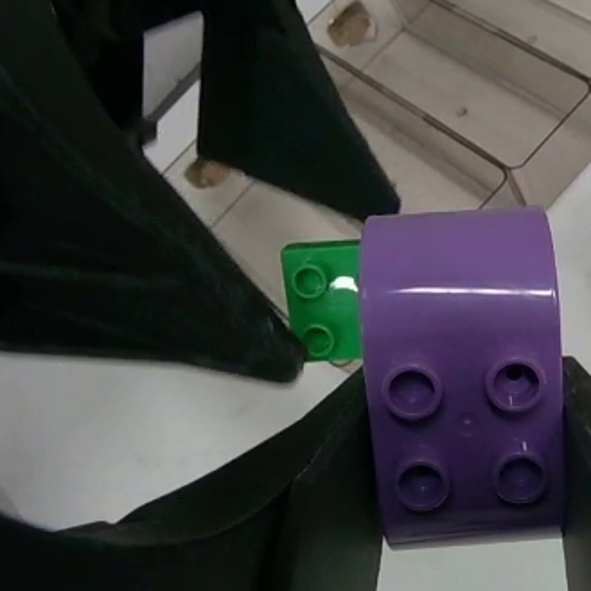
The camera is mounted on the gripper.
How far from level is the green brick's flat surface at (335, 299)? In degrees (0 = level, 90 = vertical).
44°
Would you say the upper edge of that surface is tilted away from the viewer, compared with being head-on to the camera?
No
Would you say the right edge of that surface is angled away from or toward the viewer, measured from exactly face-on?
Toward
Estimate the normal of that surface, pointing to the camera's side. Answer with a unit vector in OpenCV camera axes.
x=-0.26, y=0.30, z=-0.92
